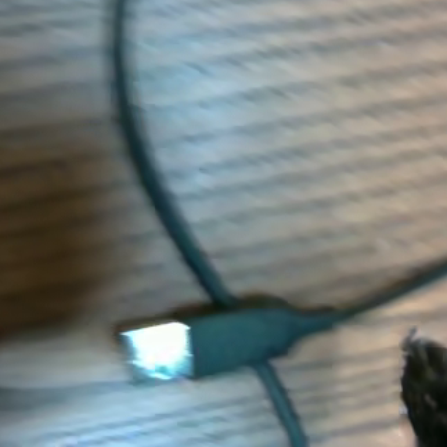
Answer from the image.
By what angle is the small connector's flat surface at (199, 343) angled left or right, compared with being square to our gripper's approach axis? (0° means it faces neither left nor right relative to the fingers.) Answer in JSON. {"direction": "right", "degrees": 13}
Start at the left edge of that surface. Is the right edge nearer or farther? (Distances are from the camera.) Farther.
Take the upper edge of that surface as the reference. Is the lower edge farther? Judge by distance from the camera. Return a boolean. True
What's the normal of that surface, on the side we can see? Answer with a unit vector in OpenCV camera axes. (0.26, 0.14, -0.95)
